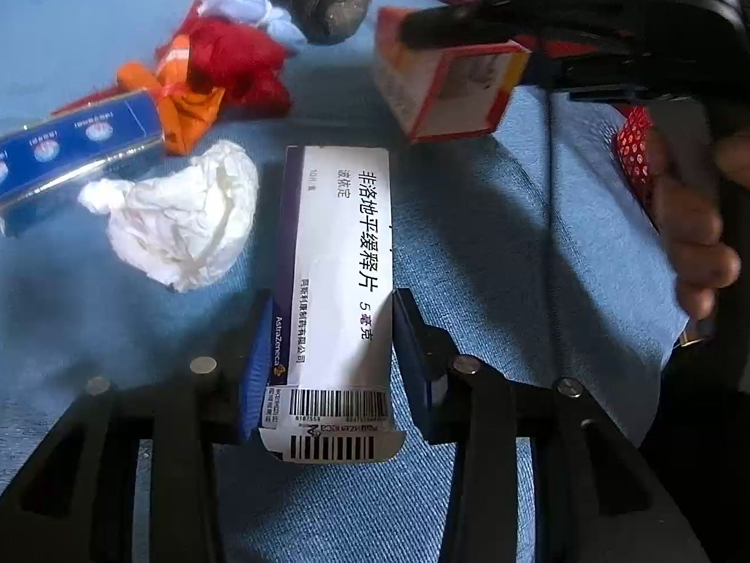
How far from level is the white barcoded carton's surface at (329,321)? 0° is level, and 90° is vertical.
5 degrees
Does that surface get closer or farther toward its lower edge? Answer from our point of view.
closer
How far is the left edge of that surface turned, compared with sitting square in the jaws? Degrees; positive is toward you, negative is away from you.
4
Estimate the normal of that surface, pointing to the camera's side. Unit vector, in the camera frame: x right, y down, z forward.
x=0.19, y=-0.43, z=-0.88
